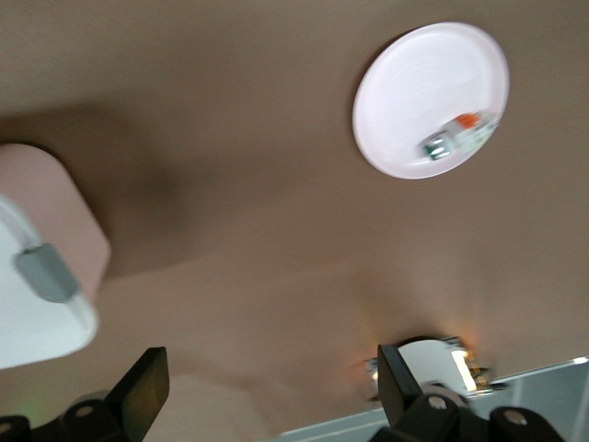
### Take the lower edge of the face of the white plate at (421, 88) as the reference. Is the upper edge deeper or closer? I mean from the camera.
Closer

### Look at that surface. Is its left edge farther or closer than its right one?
Closer

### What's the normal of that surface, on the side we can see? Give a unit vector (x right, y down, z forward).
(0.10, 0.56, -0.82)

